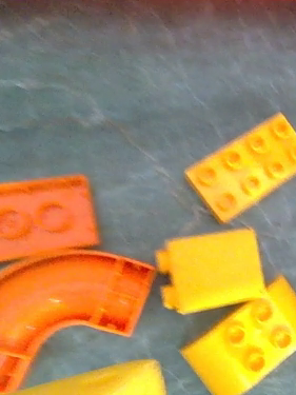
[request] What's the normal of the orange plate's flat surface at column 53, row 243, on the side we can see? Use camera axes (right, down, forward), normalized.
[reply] [-0.01, -0.23, -0.97]
